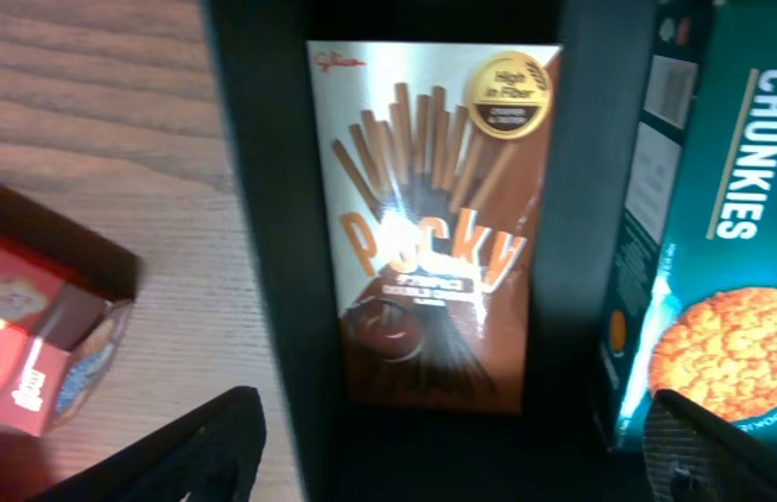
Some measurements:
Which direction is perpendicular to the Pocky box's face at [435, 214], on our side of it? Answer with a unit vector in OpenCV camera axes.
(-0.19, 0.45, -0.87)
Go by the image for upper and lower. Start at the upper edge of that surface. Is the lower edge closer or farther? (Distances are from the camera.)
farther
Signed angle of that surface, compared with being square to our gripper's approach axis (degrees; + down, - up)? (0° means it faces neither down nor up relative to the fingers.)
1
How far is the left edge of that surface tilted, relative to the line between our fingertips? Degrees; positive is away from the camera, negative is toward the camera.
4
